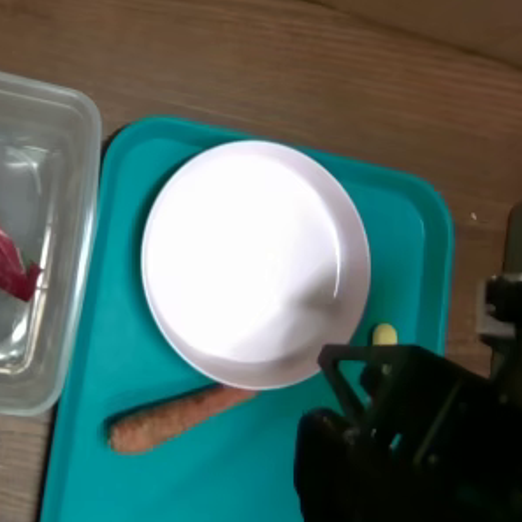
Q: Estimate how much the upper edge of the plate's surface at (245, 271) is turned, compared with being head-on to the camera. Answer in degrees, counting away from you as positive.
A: 1
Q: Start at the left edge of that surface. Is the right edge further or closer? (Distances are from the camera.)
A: Further
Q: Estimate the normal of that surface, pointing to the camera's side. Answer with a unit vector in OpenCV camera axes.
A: x=0.46, y=-0.04, z=-0.89
